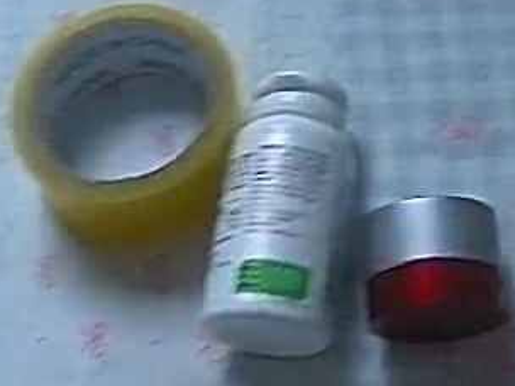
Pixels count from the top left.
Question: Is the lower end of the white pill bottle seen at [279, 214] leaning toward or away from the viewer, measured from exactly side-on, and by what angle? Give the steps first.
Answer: Ends: lower [260, 355]; upper [299, 73]
Axis, upper to lower (right, down, forward): [-0.13, 0.89, -0.44]
Result: Toward by 26 deg.

